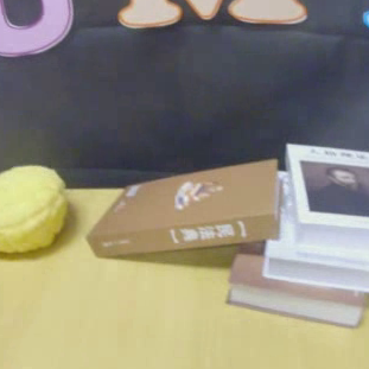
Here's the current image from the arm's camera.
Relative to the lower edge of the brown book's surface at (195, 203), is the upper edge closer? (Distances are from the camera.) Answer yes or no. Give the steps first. Normal (right, down, forward): (-0.32, -0.87, -0.37)
Result: No.
